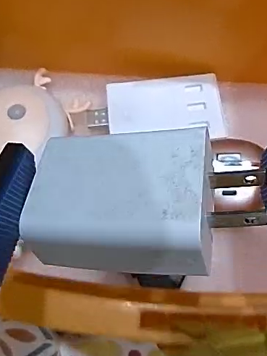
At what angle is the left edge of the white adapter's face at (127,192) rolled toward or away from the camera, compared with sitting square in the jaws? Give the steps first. Normal (right, down, forward): (-0.18, -0.32, -0.93)
Line between the fingertips: (1.00, 0.01, -0.03)
Result: Away by 9°
